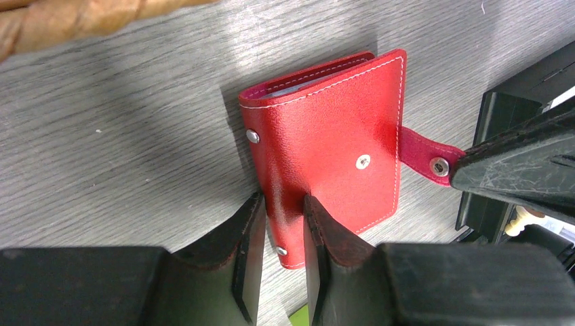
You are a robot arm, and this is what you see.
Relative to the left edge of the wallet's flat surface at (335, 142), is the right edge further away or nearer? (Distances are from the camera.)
Further away
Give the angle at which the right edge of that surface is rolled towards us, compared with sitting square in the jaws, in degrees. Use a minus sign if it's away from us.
-28
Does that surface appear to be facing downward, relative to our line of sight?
Yes
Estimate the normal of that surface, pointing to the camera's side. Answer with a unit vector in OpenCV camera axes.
(0.47, 0.44, -0.76)
